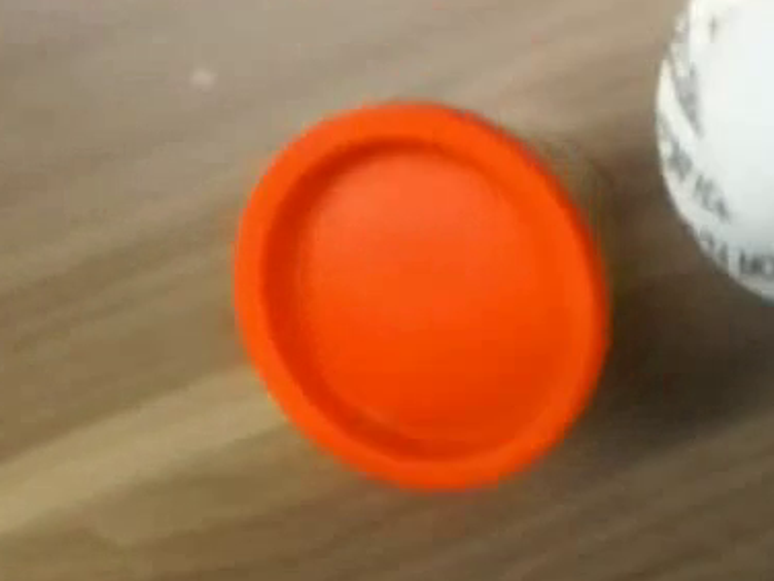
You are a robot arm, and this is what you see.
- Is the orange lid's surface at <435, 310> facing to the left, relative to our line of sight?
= Yes.
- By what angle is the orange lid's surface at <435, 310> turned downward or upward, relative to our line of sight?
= 12° down.
